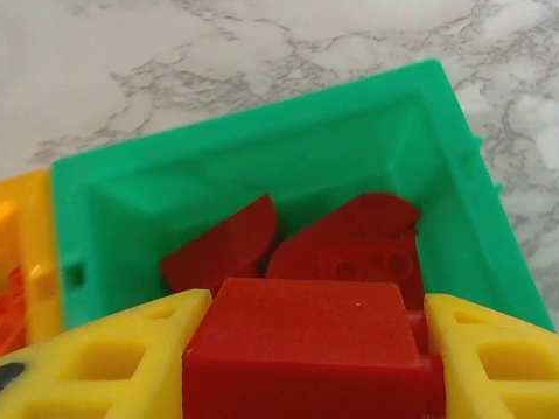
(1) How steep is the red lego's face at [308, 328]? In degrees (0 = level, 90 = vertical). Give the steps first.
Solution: Normal (right, down, forward): (0.00, -0.94, -0.33)
Up: (-0.13, -0.19, -0.97)
Result: 60°.
